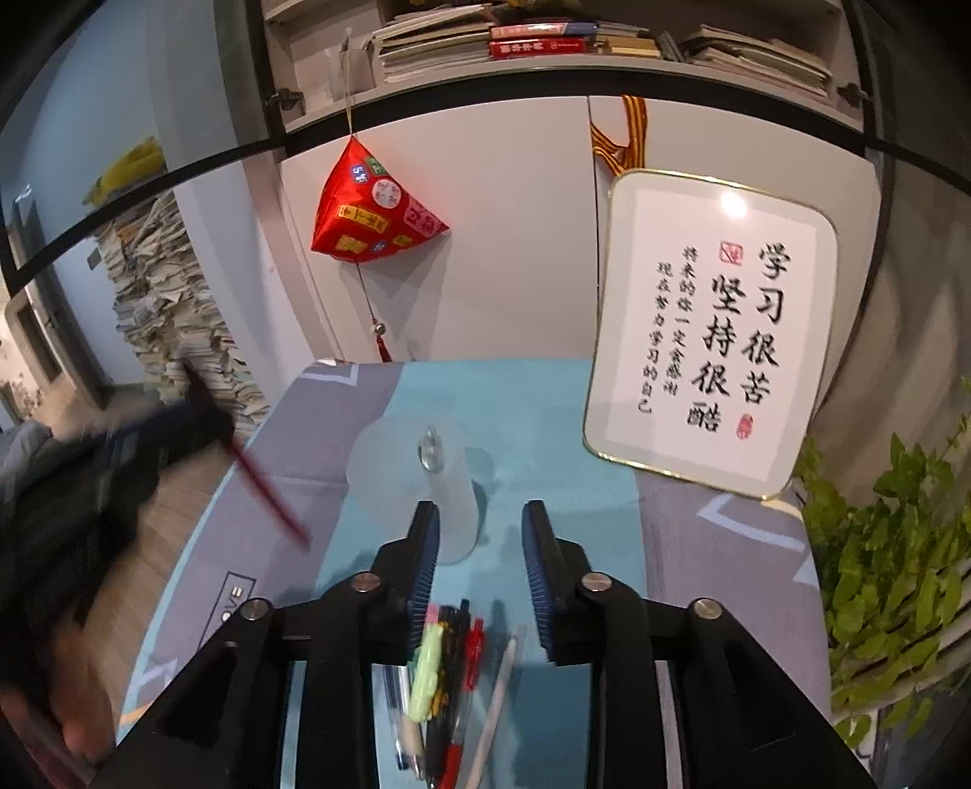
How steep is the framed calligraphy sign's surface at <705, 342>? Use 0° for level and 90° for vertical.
65 degrees
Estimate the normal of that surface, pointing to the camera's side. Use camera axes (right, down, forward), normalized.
(-0.48, 0.23, -0.85)
